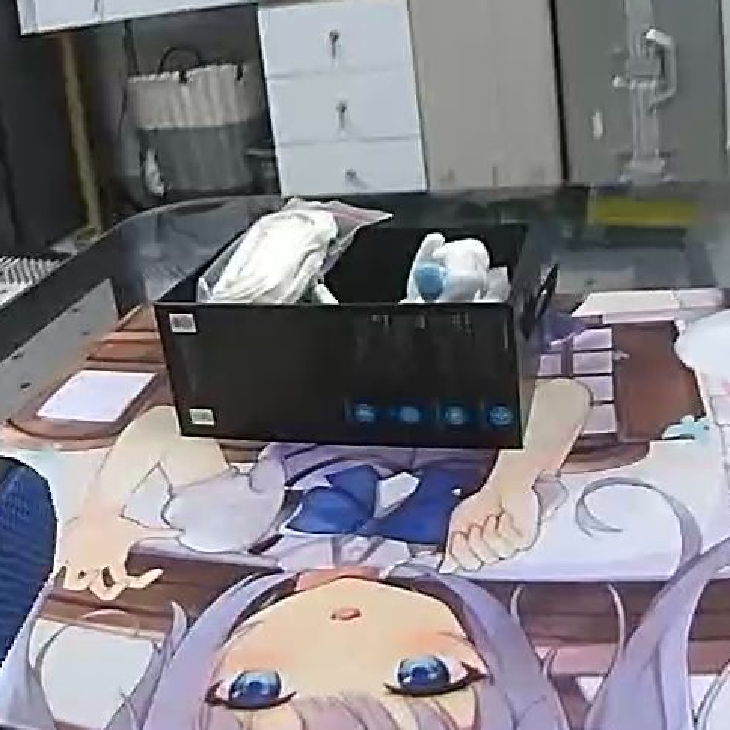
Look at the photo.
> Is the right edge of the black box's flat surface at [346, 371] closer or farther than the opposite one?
Closer.
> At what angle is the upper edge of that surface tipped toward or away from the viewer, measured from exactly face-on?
Toward by 27°.
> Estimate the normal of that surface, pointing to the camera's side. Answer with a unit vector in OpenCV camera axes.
[-0.26, 0.44, -0.86]
